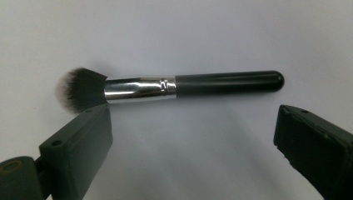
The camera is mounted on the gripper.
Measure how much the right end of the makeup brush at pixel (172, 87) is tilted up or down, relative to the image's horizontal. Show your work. Ends: right (283, 81); left (60, 93)
Result: 3 degrees up
